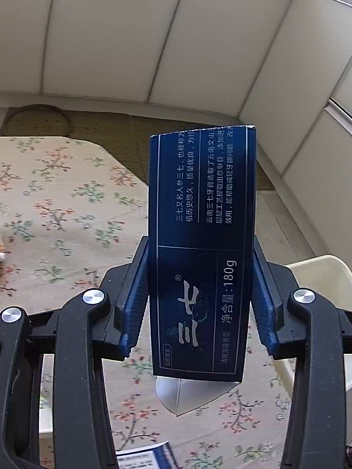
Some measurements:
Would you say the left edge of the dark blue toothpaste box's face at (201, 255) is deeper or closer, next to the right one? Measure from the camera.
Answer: deeper
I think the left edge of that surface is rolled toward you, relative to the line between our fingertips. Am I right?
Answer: nope
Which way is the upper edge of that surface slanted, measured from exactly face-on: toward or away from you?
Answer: toward
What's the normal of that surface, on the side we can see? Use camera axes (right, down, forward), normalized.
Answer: x=-0.24, y=0.13, z=-0.96
